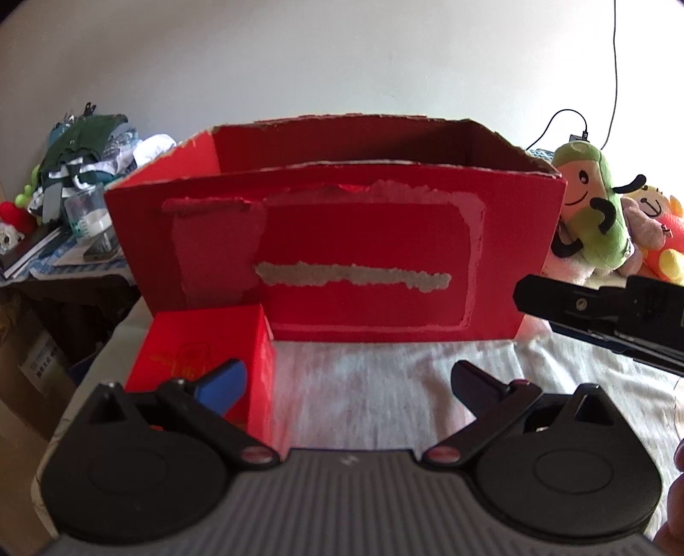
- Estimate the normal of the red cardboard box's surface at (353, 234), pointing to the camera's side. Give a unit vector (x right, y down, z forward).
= [-0.06, 0.61, -0.79]
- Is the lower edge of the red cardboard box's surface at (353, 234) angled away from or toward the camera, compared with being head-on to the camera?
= Away from the camera
